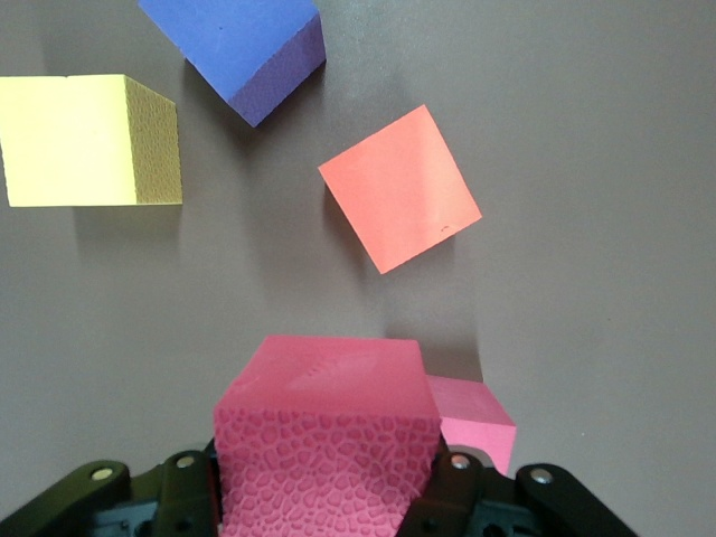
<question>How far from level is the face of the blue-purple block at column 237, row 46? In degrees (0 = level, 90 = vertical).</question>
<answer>1°</answer>
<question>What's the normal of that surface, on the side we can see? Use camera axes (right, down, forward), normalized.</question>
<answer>[0.01, 0.12, -0.99]</answer>
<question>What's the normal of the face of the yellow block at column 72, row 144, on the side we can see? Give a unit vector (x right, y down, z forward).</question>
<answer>[0.03, 0.15, -0.99]</answer>
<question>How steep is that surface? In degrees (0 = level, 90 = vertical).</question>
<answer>1°</answer>
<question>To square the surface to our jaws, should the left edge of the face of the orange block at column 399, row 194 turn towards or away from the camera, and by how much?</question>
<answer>turn it 1° away from the camera</answer>
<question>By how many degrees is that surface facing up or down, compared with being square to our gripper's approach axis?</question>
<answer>4° down</answer>
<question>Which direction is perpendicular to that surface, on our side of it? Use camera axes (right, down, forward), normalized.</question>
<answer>[0.01, 0.15, -0.99]</answer>
